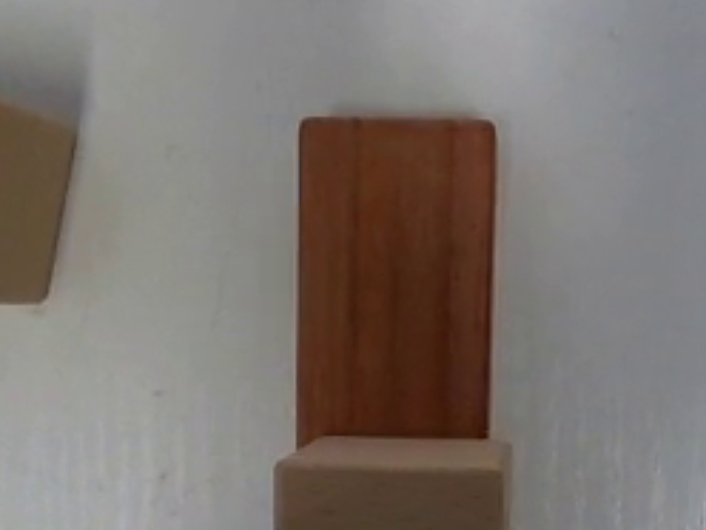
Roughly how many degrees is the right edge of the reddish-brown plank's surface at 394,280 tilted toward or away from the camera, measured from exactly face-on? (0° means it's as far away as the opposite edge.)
7° toward
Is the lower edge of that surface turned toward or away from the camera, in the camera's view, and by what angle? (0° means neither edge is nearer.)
1° toward
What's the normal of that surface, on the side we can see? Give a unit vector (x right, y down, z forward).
(-0.16, -0.03, -0.99)
